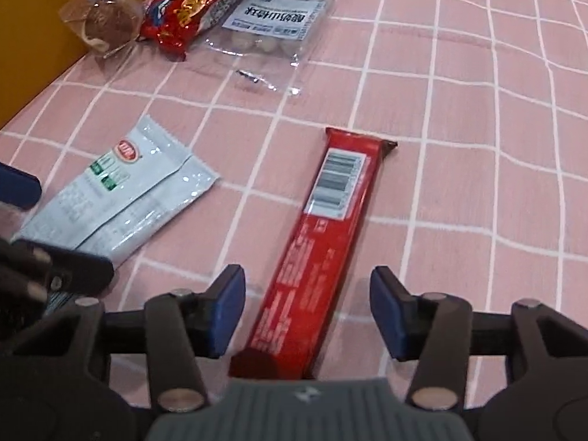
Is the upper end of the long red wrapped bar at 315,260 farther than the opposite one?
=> yes
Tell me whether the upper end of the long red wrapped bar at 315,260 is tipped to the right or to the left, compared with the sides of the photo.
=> to the right
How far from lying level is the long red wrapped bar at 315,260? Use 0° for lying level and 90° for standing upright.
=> 1°
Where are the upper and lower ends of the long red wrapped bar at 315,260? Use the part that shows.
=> 360,130 and 268,389
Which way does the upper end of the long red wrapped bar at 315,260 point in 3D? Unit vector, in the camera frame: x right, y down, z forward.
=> [0.33, -0.85, 0.42]
